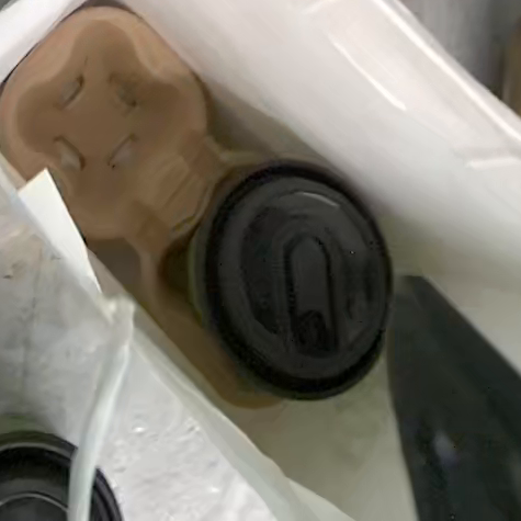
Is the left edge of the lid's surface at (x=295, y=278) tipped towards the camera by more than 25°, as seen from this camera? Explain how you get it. Normal (right, down, forward): x=0.22, y=-0.04, z=-0.97
Result: No
